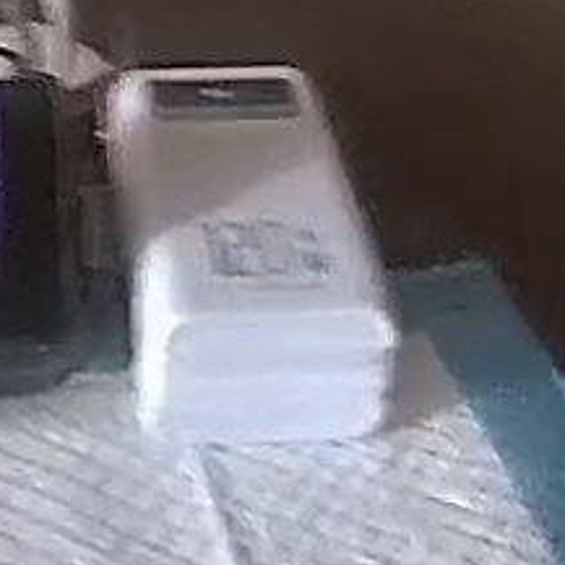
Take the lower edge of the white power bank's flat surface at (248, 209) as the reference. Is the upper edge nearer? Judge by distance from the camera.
no
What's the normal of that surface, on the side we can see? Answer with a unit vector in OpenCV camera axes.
[0.08, -0.84, -0.53]
